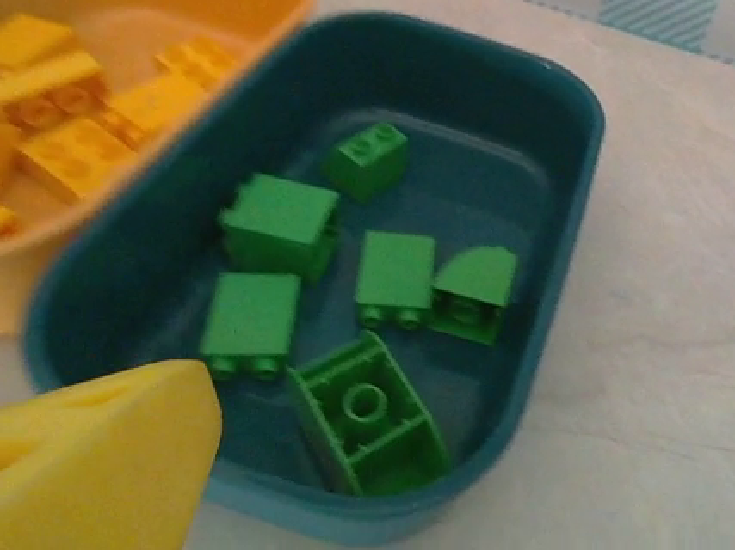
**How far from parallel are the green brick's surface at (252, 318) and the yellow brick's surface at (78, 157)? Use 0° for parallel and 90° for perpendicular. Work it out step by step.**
Normal (right, down, forward): x=0.02, y=-0.58, z=-0.82
Other normal: x=0.02, y=-0.54, z=-0.84
Result: 2 degrees

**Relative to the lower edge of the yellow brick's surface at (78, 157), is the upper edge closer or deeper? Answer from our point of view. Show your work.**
Normal (right, down, forward): x=0.02, y=-0.54, z=-0.84
Result: deeper

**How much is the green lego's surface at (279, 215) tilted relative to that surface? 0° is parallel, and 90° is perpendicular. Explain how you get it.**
Normal (right, down, forward): x=0.02, y=-0.58, z=-0.82
Other normal: x=0.02, y=-0.54, z=-0.84
Result: 3 degrees

